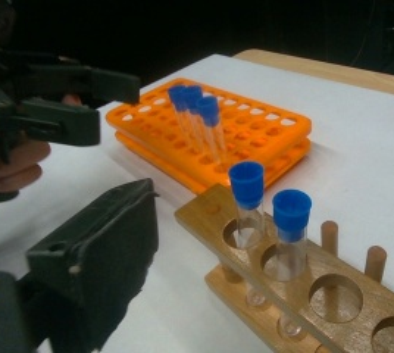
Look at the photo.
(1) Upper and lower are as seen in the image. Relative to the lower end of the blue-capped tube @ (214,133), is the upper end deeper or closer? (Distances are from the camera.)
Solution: Closer
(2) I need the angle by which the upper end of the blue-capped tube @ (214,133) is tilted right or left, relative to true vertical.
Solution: Right by 3°
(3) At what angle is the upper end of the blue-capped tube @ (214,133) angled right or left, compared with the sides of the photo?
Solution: Left by 13°
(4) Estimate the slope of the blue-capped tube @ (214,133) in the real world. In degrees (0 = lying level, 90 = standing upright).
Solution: 82°
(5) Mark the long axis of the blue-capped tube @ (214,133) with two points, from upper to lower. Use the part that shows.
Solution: (205,96) and (221,168)
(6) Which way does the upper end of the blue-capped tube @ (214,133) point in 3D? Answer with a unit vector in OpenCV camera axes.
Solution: (-0.21, -0.69, -0.69)
